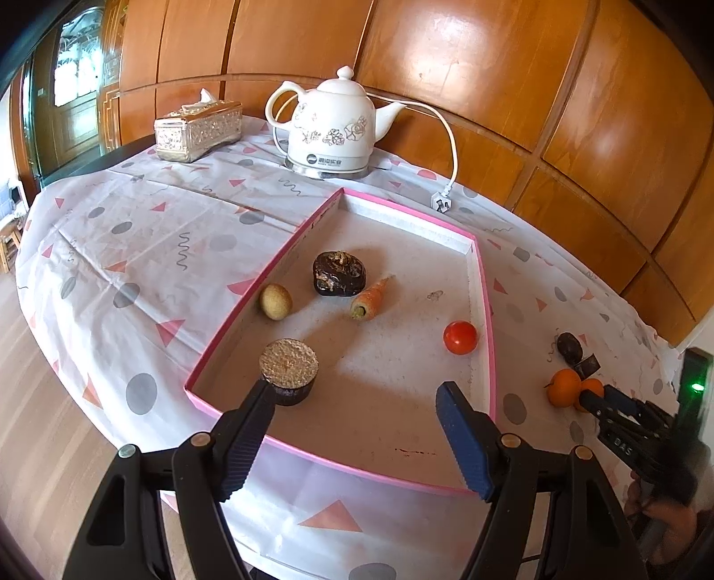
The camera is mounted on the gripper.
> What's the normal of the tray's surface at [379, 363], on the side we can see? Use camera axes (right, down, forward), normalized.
(0.22, -0.69, -0.69)
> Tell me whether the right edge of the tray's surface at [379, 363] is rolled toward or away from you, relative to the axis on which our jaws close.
away from me
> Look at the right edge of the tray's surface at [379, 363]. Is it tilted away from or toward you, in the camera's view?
away from me
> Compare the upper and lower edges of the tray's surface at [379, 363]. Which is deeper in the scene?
the upper edge
